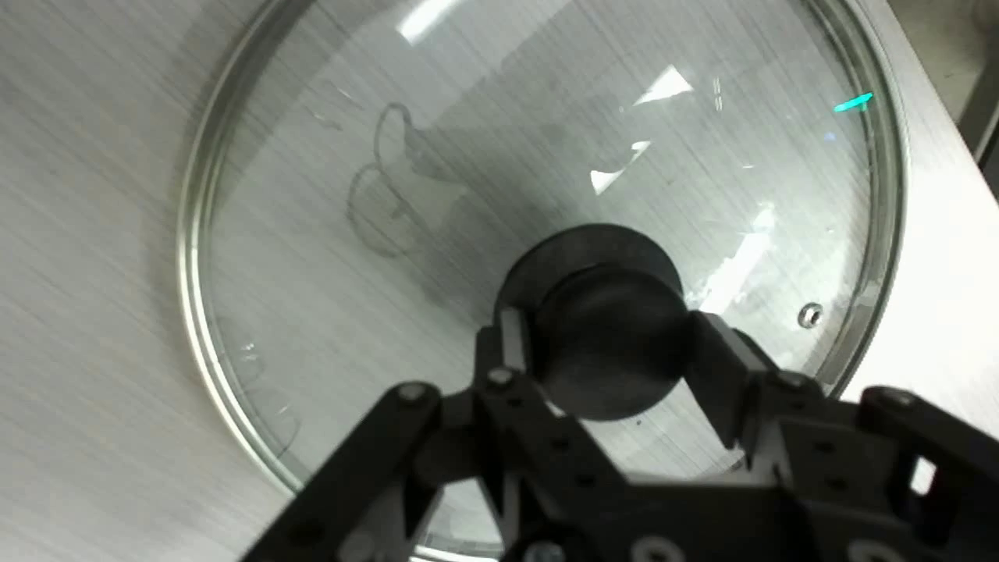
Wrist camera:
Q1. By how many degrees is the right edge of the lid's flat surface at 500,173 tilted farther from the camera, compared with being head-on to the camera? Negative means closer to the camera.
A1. 8

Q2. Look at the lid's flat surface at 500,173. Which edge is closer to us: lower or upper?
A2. Upper.

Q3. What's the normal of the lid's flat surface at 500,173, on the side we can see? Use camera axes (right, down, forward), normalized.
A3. [0.14, 0.32, -0.94]

